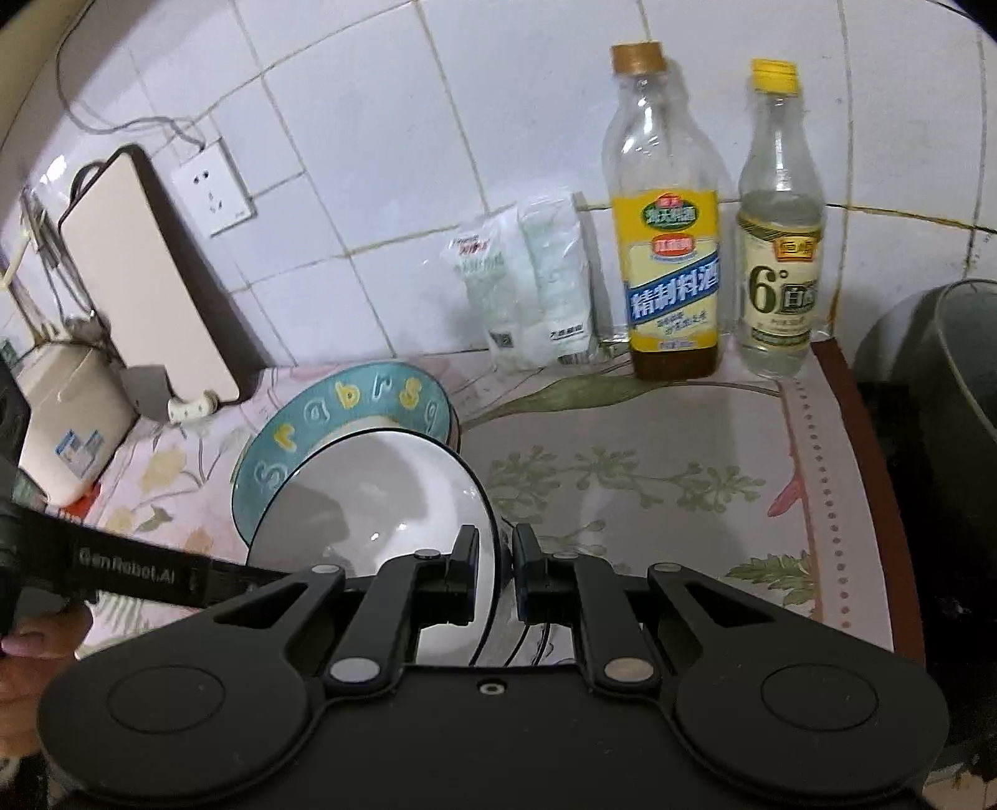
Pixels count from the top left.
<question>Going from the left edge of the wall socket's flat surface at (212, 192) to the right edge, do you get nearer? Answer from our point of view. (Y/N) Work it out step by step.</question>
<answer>Normal (right, down, forward): x=-0.19, y=0.71, z=-0.68
Result: Y</answer>
